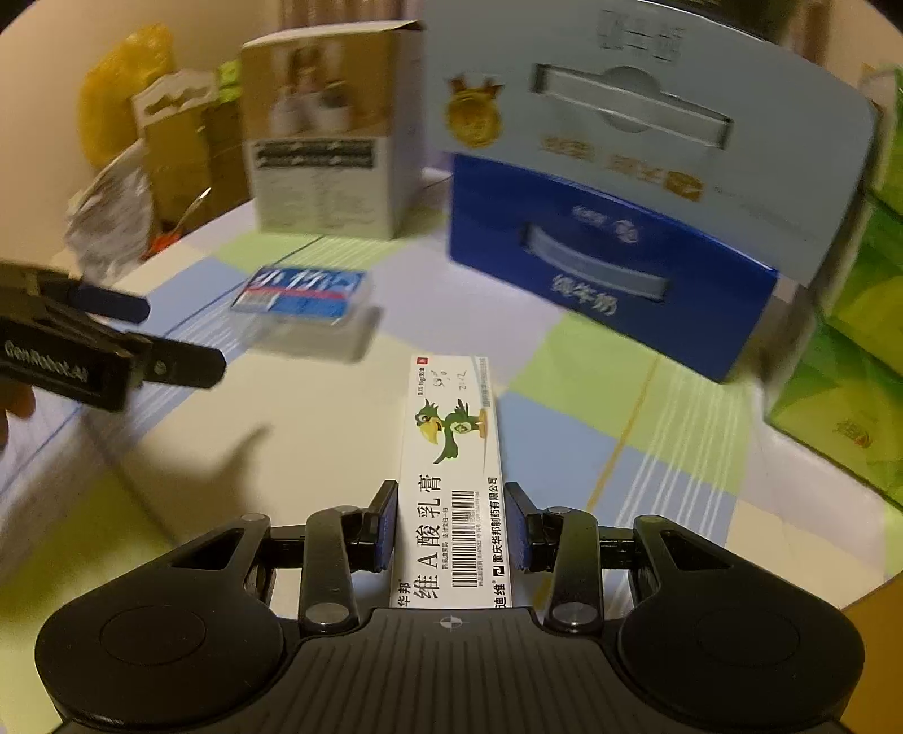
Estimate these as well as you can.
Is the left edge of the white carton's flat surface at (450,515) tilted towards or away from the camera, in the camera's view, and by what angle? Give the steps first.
Normal (right, down, forward): [-0.02, -0.72, -0.70]
Result: Away from the camera by 1 degree
